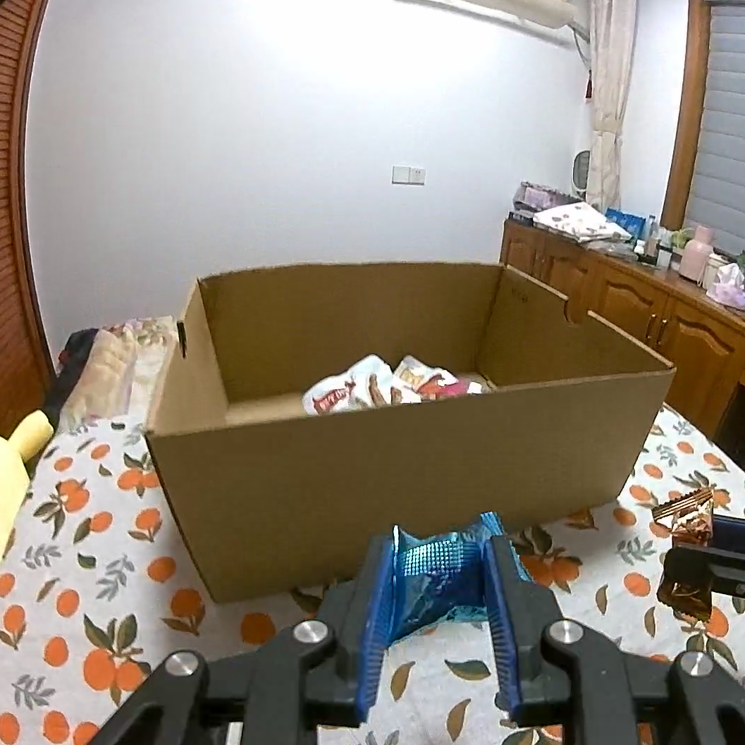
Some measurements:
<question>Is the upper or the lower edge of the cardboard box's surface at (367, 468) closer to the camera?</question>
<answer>the upper edge</answer>
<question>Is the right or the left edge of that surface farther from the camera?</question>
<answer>the right edge</answer>
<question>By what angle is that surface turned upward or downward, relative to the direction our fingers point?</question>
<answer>downward by 27 deg</answer>
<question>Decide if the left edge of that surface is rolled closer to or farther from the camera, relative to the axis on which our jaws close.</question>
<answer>closer to the camera</answer>
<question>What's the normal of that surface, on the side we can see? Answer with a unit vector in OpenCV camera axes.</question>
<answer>[0.28, 0.50, -0.82]</answer>
